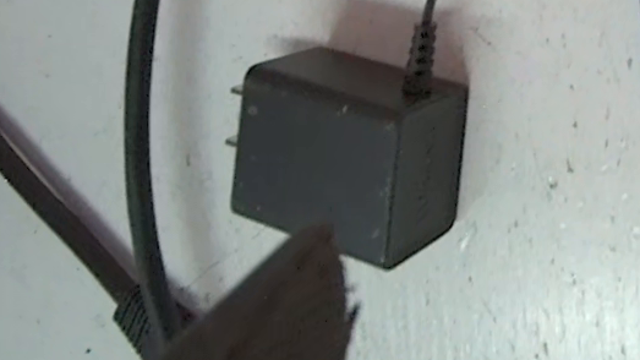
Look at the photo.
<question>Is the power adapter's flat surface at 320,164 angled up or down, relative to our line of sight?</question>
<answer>Down.</answer>
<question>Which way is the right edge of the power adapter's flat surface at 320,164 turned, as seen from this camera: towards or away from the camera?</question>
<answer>Towards.</answer>
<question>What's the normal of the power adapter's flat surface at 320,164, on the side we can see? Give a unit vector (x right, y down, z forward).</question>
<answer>[-0.70, 0.25, -0.67]</answer>
